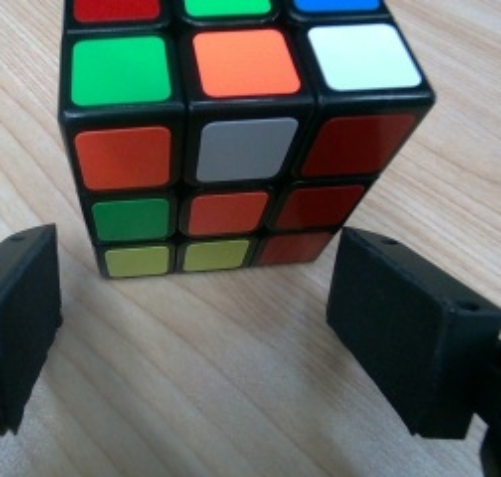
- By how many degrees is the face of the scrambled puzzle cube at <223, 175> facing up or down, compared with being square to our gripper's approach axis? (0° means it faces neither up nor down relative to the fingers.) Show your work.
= Normal (right, down, forward): [0.19, 0.86, -0.48]
Fingers: [-0.22, -0.30, 0.93]
Result: 42° down
